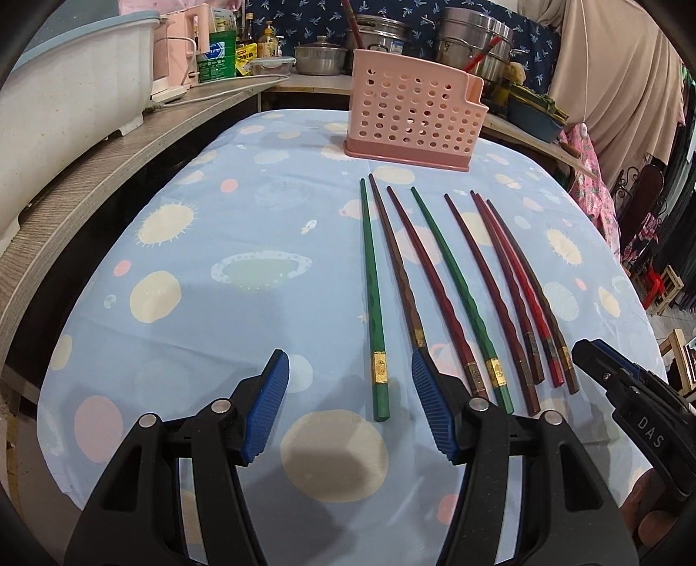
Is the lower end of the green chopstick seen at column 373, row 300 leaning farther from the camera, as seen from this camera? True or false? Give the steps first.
Ends: lower column 382, row 421; upper column 361, row 178
Axis, upper to lower (right, down, forward): (0.01, 0.76, -0.65)
Result: false
